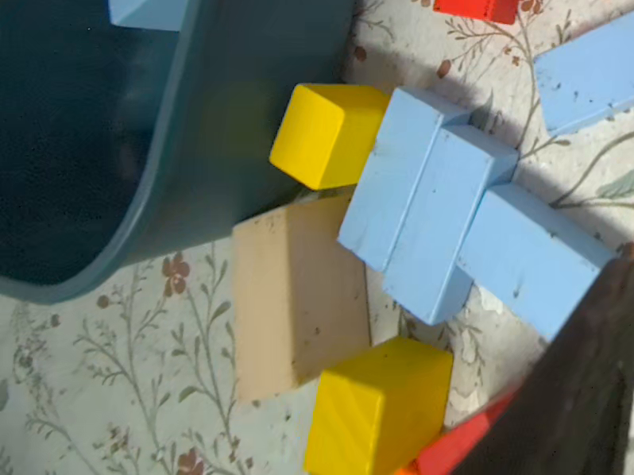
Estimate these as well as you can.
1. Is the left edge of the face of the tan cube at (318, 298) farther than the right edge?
no
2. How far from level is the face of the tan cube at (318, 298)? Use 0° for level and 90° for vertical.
88 degrees
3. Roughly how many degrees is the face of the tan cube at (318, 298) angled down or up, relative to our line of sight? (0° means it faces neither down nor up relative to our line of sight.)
up by 7 degrees
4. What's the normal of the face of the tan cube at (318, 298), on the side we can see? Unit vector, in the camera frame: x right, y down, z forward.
x=0.54, y=-0.15, z=-0.83
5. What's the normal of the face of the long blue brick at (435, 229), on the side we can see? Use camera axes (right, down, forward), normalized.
x=-0.80, y=0.11, z=-0.59
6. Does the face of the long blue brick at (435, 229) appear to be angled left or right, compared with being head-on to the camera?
left
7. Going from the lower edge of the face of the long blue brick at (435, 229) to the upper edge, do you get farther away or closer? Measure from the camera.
closer
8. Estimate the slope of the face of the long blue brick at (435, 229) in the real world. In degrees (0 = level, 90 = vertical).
1 degree
